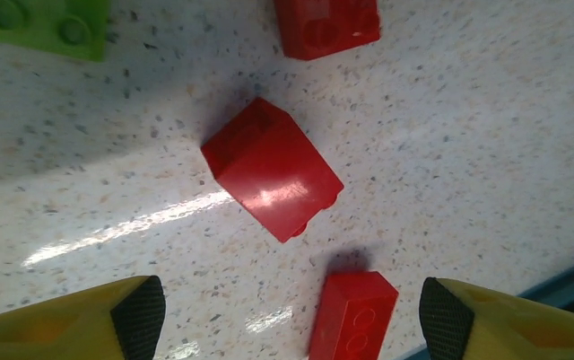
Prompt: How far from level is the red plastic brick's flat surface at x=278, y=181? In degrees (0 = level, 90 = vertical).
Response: 1 deg

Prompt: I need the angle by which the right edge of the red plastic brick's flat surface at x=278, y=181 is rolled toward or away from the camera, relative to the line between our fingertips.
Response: 22 deg away from the camera

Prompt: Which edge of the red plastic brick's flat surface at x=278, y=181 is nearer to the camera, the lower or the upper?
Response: the upper edge

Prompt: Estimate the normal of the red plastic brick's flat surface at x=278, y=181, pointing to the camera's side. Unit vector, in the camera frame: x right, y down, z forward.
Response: [0.36, 0.36, -0.86]

